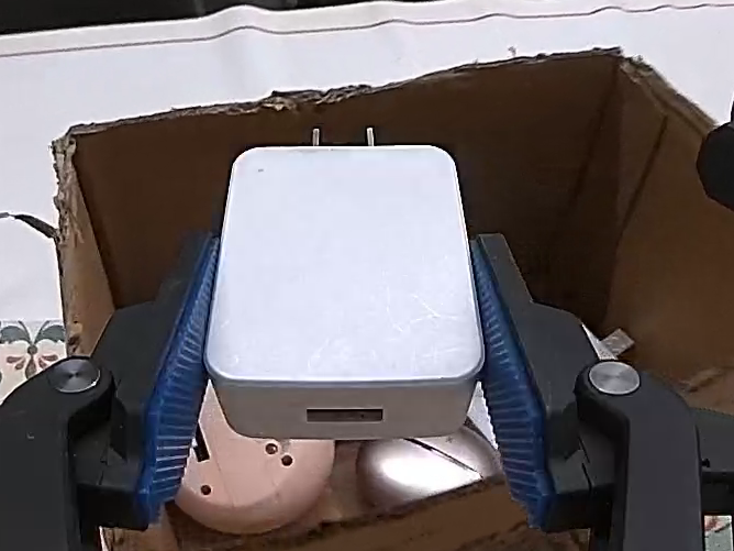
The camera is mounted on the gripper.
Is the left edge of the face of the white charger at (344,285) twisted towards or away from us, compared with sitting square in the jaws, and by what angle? 1 degree away from us
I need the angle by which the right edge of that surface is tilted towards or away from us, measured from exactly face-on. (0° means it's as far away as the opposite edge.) 0 degrees
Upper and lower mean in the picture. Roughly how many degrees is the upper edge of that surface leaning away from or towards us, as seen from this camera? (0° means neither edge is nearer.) 30 degrees away from us
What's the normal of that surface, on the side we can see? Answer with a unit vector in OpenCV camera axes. [0.03, -0.51, -0.86]
